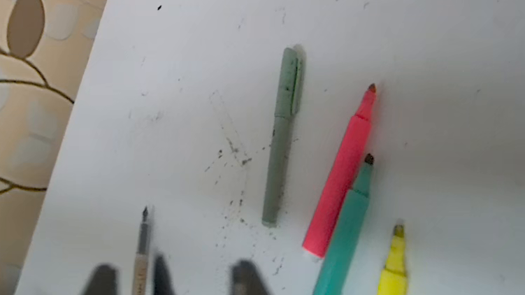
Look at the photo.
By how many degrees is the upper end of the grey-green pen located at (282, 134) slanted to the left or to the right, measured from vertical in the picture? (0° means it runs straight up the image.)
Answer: right by 8 degrees
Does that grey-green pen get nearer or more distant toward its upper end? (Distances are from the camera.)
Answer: more distant
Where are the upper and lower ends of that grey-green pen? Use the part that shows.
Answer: (295, 47) and (268, 226)
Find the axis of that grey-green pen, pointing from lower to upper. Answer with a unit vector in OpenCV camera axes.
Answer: [0.19, -0.97, 0.14]
